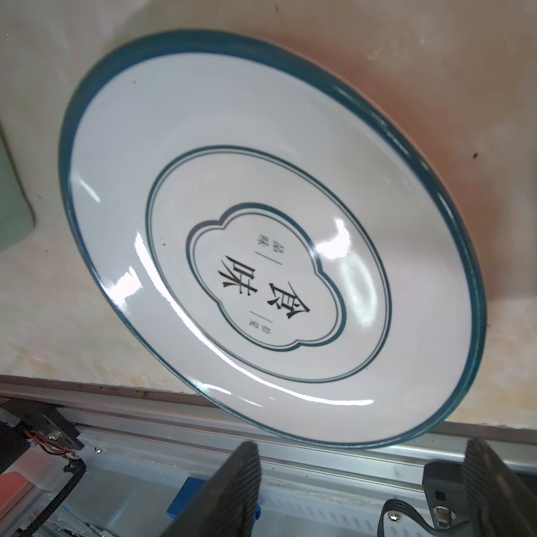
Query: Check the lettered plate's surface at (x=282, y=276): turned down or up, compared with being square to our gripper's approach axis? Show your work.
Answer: Normal (right, down, forward): (-0.48, 0.56, -0.67)
Fingers: (0.24, -0.44, 0.87)
Result: Down
